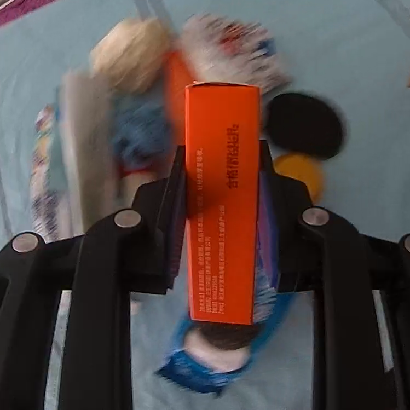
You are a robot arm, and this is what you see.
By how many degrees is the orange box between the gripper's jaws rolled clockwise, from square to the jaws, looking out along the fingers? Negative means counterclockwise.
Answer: -2
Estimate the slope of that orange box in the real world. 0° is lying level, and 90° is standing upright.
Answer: 28 degrees
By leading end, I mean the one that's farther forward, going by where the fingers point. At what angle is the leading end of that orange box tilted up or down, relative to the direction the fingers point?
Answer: 71 degrees up
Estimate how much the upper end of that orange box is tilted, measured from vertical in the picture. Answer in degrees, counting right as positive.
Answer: -1
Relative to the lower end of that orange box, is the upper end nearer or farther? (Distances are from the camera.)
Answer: nearer
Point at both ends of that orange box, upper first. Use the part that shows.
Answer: 219,83 and 224,324
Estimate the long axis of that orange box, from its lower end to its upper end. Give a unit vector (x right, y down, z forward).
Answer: [-0.03, -0.95, -0.32]
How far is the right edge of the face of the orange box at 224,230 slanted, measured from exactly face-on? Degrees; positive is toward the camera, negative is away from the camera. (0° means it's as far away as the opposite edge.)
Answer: 5
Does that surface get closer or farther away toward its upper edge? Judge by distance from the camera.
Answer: closer
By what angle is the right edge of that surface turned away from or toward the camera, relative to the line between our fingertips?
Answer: 6 degrees toward
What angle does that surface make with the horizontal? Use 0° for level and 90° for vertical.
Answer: 30 degrees
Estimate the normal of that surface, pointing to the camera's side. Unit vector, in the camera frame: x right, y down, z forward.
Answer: [-0.14, 0.33, -0.93]
